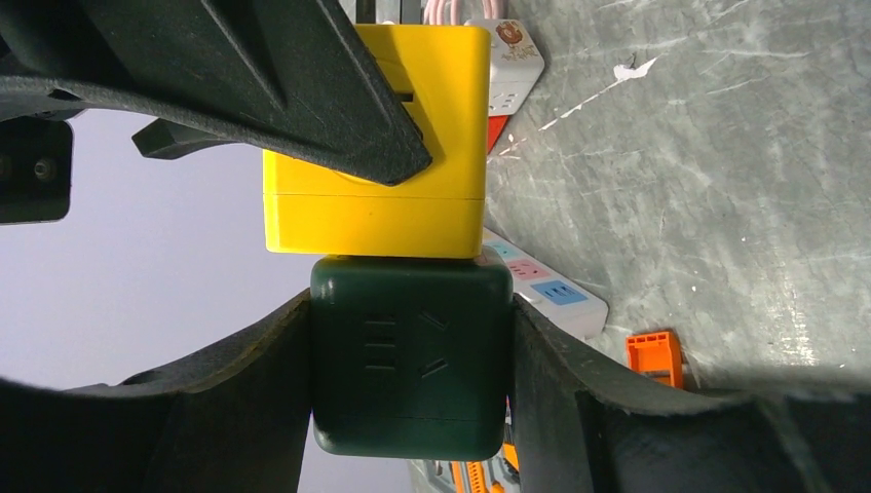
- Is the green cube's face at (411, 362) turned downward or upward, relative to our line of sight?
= down
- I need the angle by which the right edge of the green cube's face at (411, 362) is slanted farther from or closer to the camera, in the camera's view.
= 5 deg closer
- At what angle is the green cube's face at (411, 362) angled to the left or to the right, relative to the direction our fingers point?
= 2 deg left
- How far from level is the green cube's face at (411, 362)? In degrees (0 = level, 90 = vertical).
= 58 deg
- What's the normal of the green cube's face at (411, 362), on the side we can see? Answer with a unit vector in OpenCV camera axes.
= [-0.03, 0.13, -0.99]
